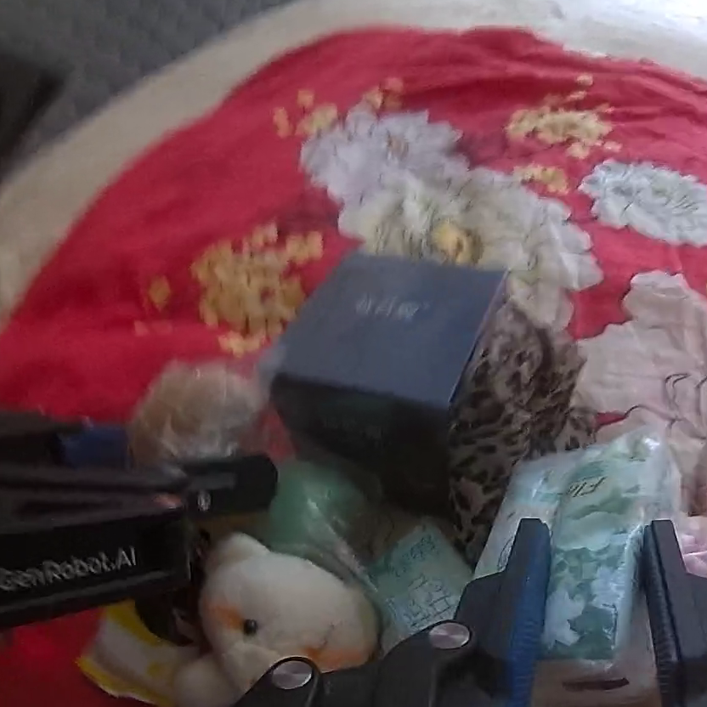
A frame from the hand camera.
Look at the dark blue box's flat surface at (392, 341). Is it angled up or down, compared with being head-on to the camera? up
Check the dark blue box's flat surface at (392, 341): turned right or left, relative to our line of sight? left
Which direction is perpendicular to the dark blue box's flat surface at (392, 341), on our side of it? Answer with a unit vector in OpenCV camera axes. [-0.23, -0.70, -0.67]
